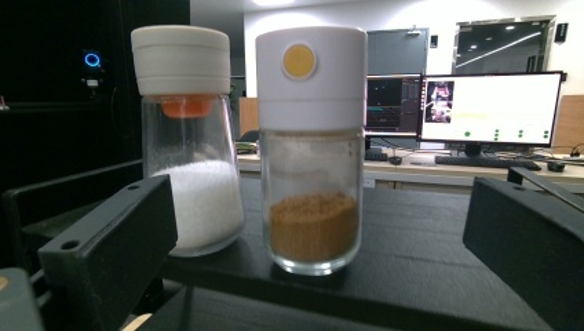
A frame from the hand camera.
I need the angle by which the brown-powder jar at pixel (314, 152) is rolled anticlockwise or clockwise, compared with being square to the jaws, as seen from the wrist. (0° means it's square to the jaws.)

anticlockwise by 3 degrees

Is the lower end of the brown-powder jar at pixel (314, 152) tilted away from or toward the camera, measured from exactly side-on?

away

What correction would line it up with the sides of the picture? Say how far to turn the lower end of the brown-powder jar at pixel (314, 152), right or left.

turn it left by 1 degree

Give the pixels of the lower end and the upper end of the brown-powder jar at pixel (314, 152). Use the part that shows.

(316, 275) and (311, 26)

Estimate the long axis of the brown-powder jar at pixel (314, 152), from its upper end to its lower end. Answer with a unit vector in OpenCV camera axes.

x=0.04, y=0.97, z=0.26

